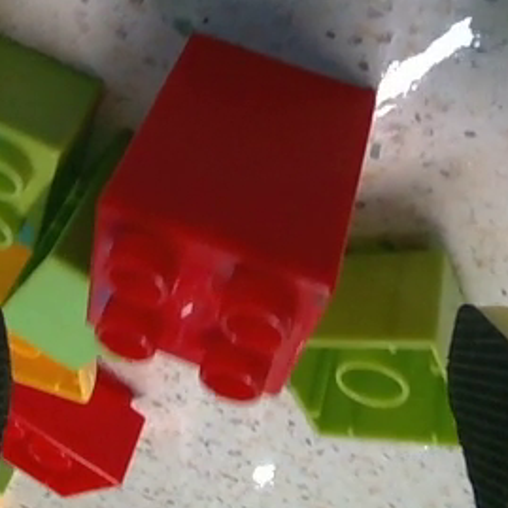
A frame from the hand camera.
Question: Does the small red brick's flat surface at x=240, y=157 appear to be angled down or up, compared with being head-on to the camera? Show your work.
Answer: Normal (right, down, forward): [0.20, -0.54, -0.82]
Result: Up

